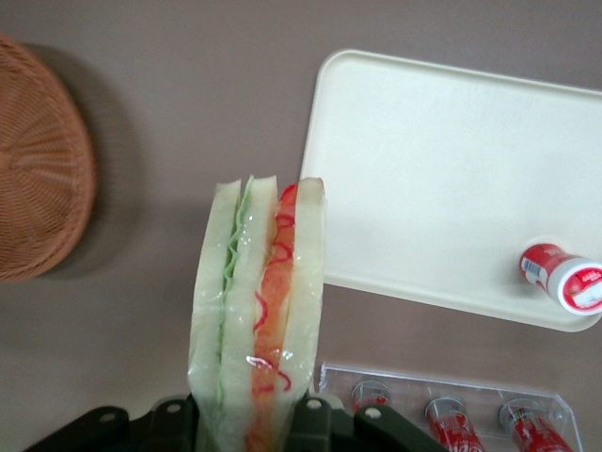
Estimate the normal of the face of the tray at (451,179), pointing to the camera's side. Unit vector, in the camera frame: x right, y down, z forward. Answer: (-0.11, 0.21, -0.97)
